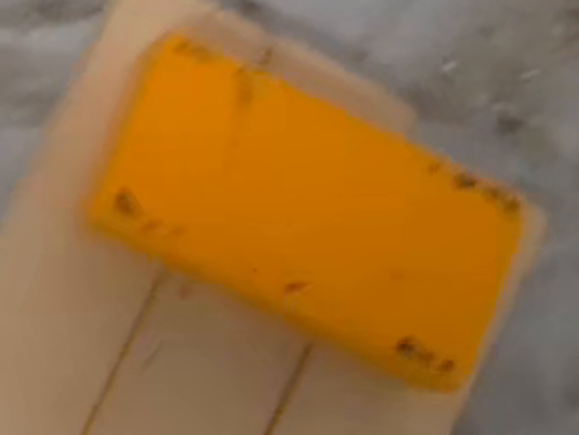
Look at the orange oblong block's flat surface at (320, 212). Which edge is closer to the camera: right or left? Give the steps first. Normal (right, down, forward): [0.39, -0.12, -0.91]
Result: the left edge
